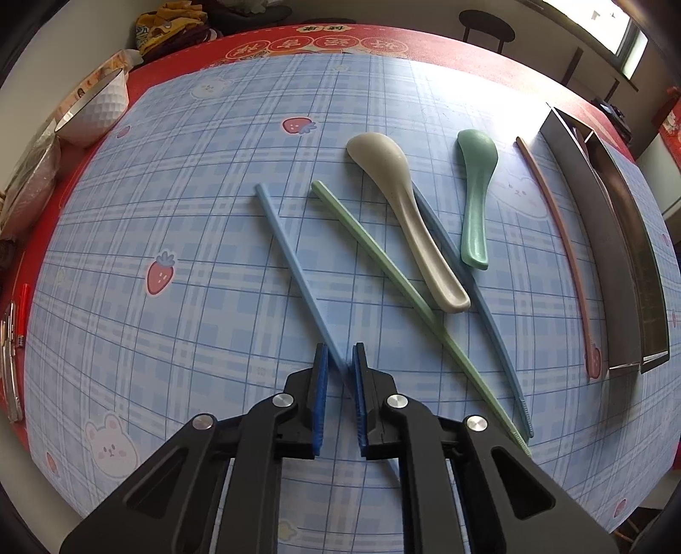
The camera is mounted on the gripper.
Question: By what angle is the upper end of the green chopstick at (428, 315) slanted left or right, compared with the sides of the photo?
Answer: 38 degrees left

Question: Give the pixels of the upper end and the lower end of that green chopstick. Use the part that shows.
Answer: (312, 181) and (528, 456)

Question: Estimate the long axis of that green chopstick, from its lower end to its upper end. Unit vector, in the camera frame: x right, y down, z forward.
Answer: [-0.59, -0.75, 0.29]

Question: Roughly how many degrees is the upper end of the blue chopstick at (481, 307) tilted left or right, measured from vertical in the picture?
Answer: 26 degrees left

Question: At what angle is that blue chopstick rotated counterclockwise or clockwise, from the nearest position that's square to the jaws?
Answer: 28 degrees counterclockwise

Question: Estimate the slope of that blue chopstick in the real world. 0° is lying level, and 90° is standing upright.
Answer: 0 degrees

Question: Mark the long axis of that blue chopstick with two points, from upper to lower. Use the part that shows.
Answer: (408, 186) and (532, 437)

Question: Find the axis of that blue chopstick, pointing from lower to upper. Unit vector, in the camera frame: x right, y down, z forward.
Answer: [-0.40, -0.86, 0.32]

